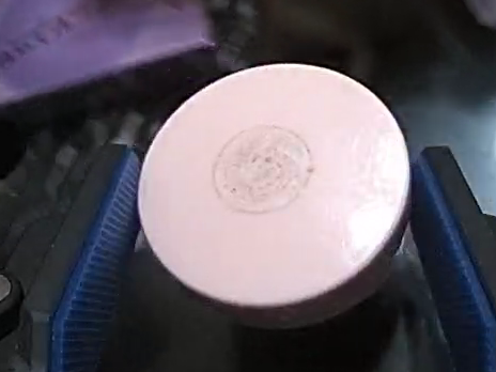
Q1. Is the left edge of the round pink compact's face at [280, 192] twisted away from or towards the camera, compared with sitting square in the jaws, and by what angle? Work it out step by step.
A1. Normal (right, down, forward): x=-0.19, y=-0.45, z=-0.87
Line between the fingertips: x=1.00, y=0.01, z=-0.04
Result: 9° away

